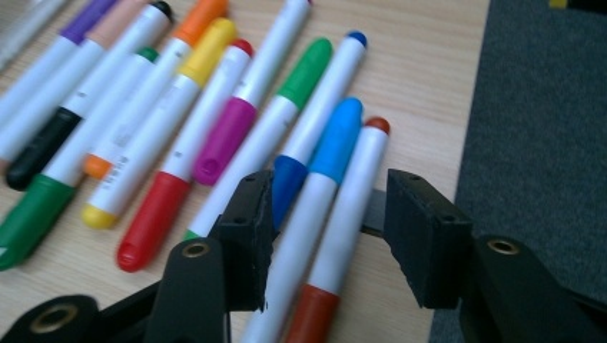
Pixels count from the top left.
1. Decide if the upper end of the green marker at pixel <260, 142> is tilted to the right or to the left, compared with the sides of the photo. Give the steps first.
Ends: upper <332, 44>; lower <188, 239>
Result: Right
